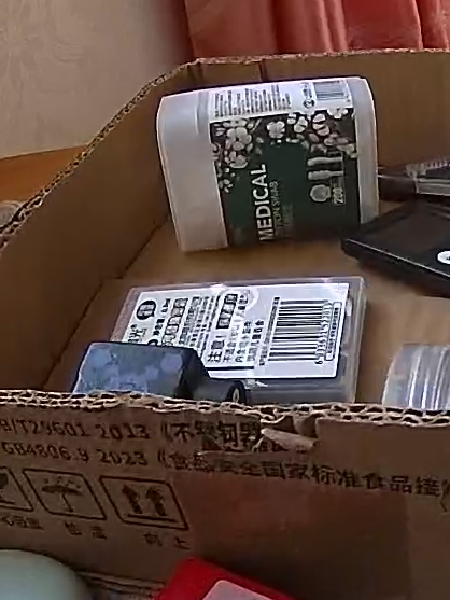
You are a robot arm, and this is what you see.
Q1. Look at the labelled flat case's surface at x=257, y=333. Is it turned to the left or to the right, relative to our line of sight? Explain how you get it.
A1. Normal (right, down, forward): [-0.22, -0.73, -0.64]
Result: to the left

